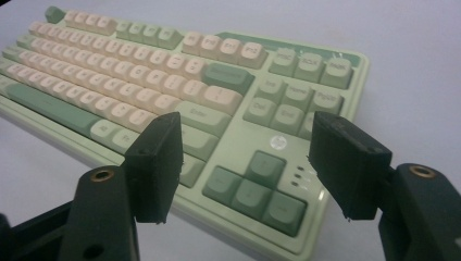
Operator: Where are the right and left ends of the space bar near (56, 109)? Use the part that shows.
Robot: (95, 128) and (8, 87)
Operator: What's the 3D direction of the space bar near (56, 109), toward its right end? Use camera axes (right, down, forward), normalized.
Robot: (0.88, 0.31, -0.36)
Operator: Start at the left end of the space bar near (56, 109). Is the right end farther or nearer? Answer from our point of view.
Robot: Nearer.
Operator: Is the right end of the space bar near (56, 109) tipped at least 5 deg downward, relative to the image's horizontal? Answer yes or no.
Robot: Yes.
